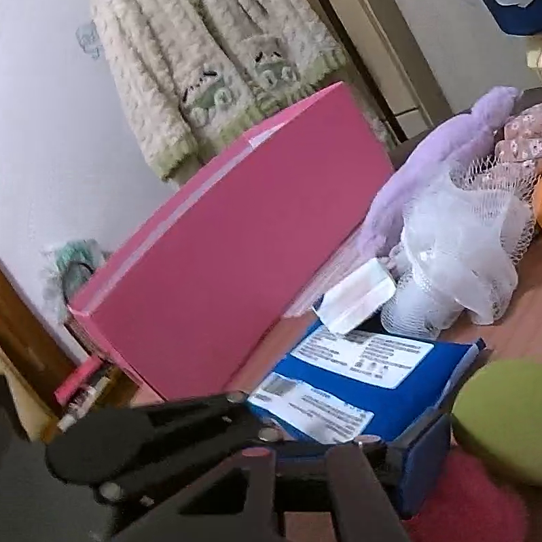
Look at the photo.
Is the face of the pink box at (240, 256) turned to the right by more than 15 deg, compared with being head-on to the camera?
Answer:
yep
